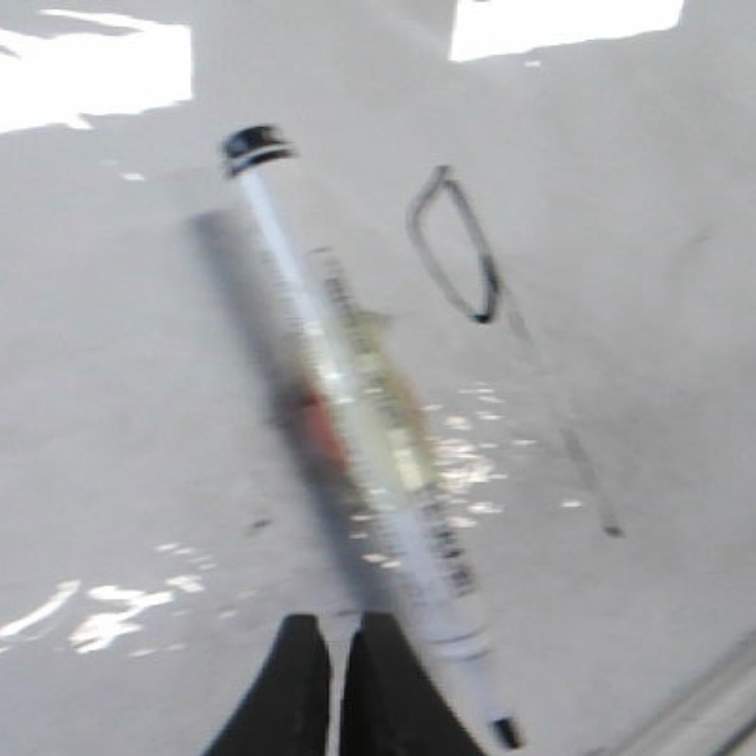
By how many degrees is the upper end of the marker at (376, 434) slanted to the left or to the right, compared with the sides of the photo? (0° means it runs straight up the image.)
23° to the left

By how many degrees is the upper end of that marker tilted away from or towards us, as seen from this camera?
4° towards us

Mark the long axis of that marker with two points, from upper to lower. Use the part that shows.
(248, 128) and (509, 749)

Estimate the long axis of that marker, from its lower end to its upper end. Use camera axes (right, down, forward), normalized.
x=-0.39, y=-0.92, z=0.00

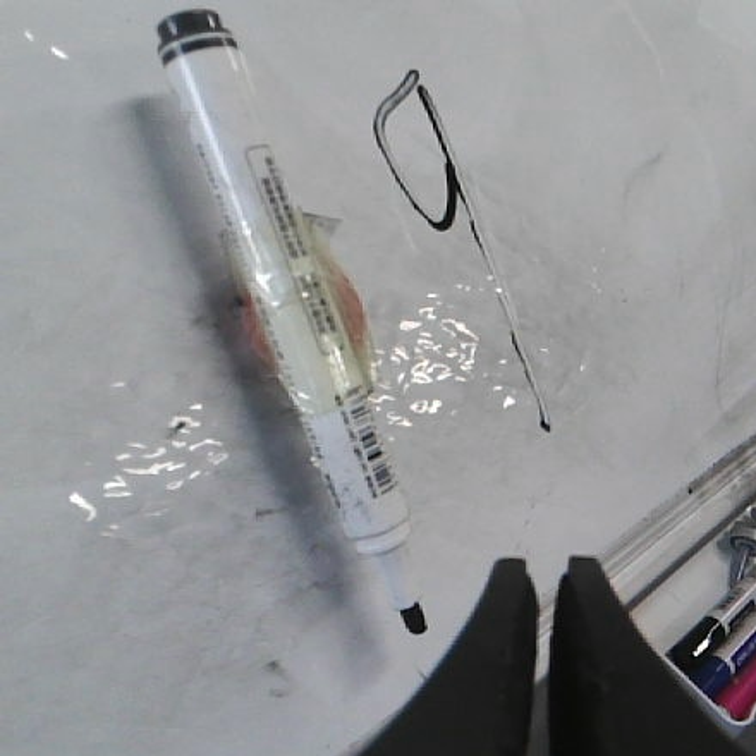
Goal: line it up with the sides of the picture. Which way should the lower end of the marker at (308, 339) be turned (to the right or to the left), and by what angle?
turn it 21° to the left

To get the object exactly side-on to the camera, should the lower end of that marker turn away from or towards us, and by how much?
turn it 2° towards us

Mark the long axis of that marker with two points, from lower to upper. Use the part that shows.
(419, 633) and (183, 11)

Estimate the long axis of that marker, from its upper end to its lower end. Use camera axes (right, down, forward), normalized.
x=0.34, y=0.94, z=0.09

